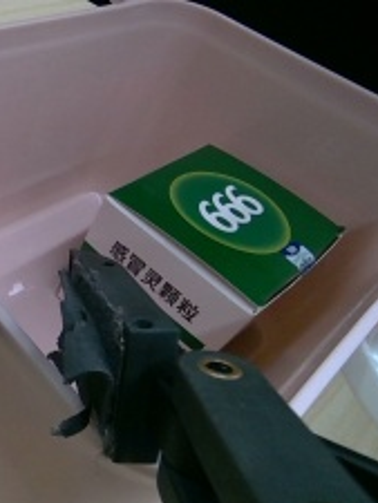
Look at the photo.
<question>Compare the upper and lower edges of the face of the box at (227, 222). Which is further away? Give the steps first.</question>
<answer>Normal (right, down, forward): (0.46, -0.64, -0.62)
Result: Upper.</answer>
